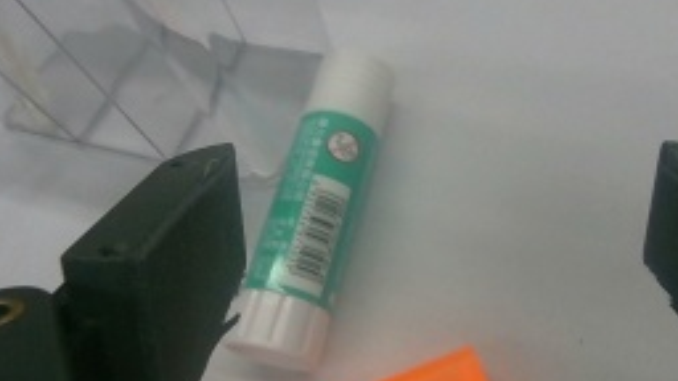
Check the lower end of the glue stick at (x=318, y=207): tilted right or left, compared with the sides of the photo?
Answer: left
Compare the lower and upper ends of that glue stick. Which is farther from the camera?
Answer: upper
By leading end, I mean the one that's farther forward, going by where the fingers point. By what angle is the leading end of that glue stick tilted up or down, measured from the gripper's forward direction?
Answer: 43 deg up
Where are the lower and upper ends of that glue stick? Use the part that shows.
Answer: (x=269, y=365) and (x=366, y=56)
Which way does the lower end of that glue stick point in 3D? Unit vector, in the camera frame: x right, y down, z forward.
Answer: [-0.25, 0.86, -0.44]
